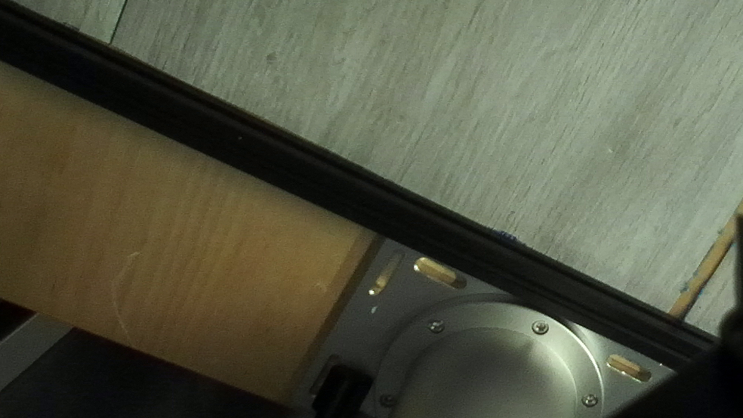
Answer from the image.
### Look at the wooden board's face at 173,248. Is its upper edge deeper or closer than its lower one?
closer

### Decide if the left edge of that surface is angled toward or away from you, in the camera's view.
away

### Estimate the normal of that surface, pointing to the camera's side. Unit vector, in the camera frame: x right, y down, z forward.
(-0.28, 0.39, -0.88)

